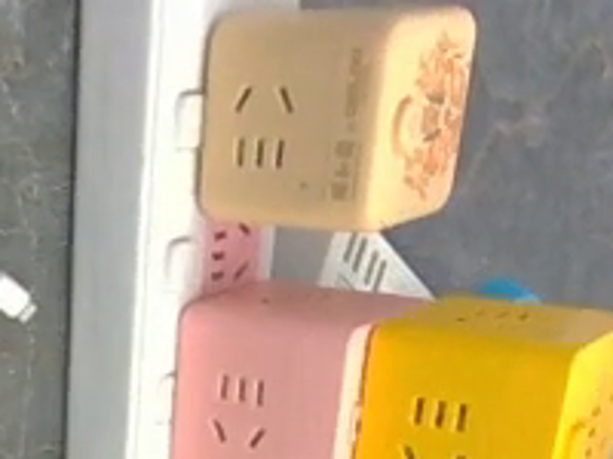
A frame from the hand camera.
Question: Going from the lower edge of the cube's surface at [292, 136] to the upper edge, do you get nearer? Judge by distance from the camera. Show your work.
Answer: Normal (right, down, forward): [-0.43, 0.18, -0.88]
Result: yes

